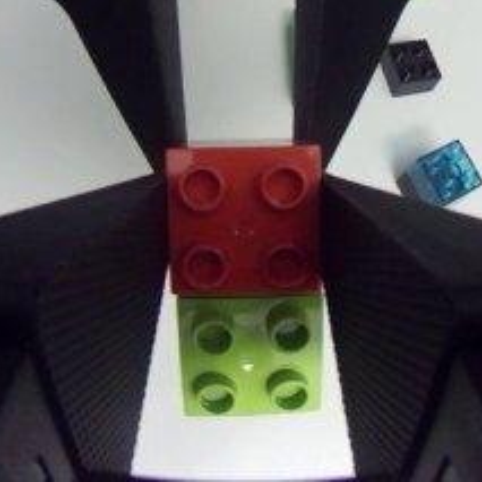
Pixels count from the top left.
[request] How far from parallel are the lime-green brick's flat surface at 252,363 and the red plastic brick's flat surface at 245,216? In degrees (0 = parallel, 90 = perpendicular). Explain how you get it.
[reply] Normal (right, down, forward): (0.05, 0.17, -0.98)
Other normal: (-0.05, 0.20, -0.98)
Result: 6°
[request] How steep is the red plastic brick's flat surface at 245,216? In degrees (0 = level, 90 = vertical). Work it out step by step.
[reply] Normal (right, down, forward): (-0.05, 0.20, -0.98)
Up: (0.06, -0.22, -0.97)
Result: 25°
